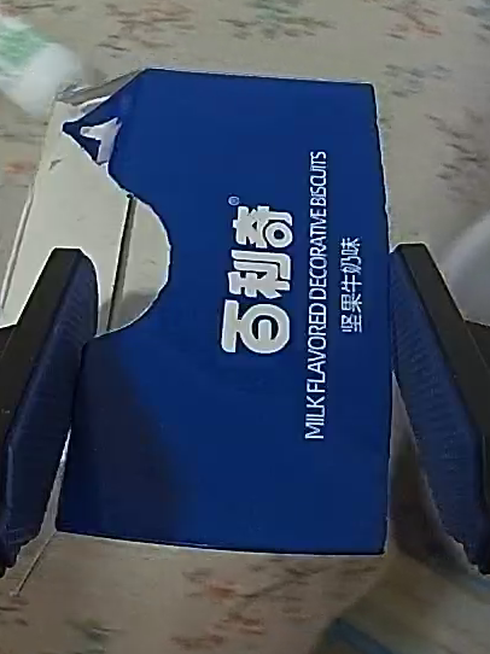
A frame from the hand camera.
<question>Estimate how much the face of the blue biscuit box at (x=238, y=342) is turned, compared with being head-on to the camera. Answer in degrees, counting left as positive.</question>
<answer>-3</answer>
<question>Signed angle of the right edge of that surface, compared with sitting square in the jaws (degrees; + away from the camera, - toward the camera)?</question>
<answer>3</answer>
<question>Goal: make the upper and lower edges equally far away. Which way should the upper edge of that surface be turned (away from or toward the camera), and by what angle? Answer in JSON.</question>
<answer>{"turn": "toward", "degrees": 18}</answer>
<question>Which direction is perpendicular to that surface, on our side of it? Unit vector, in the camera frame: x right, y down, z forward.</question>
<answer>x=0.06, y=-0.33, z=-0.94</answer>
